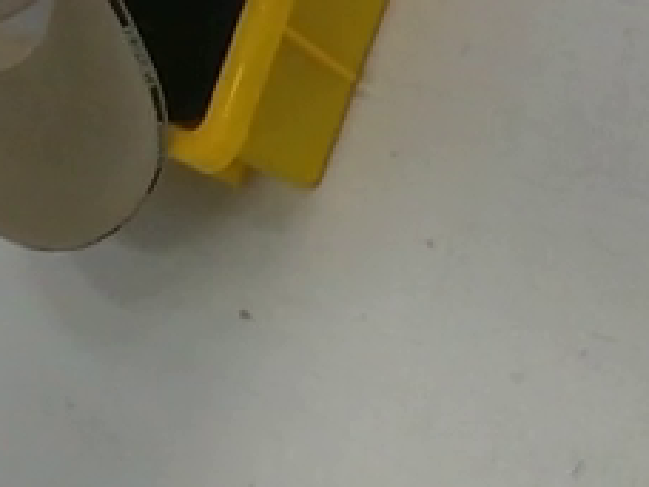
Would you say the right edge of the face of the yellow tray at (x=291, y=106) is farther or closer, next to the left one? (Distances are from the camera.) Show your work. Normal (right, down, forward): x=0.66, y=0.34, z=-0.66
Result: Farther.
